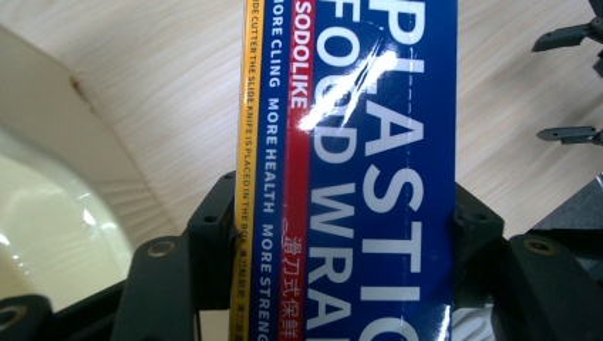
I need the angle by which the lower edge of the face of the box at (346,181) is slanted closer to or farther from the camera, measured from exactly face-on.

Closer to the camera by 1°

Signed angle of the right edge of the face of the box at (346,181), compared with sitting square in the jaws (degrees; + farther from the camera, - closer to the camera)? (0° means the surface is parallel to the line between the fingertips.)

0

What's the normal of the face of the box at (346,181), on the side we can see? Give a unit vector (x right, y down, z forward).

x=0.00, y=-0.05, z=-1.00

